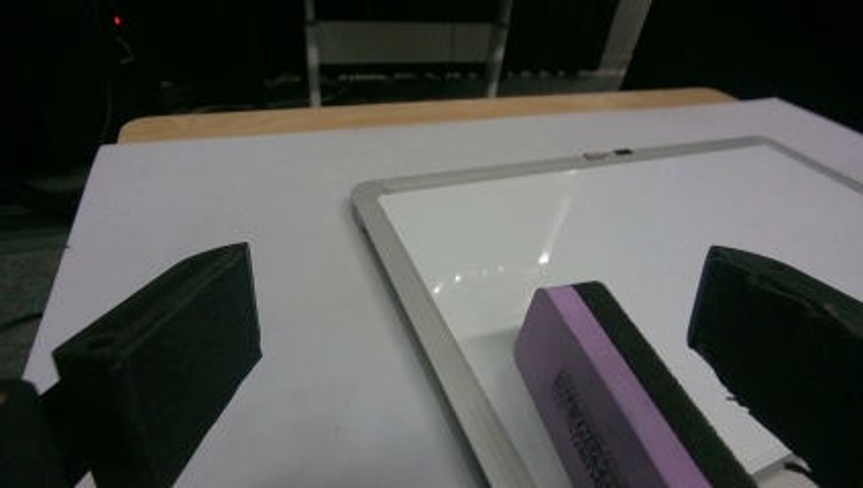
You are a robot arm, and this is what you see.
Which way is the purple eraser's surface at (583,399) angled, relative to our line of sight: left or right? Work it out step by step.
Normal (right, down, forward): (-0.96, 0.04, -0.27)
Result: Left

